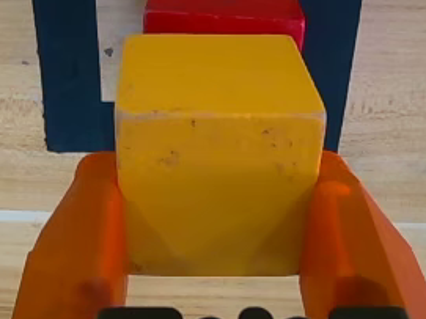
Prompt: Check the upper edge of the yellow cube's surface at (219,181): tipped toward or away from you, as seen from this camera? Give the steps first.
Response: Normal (right, down, forward): x=0.04, y=0.53, z=-0.85
Result: toward me

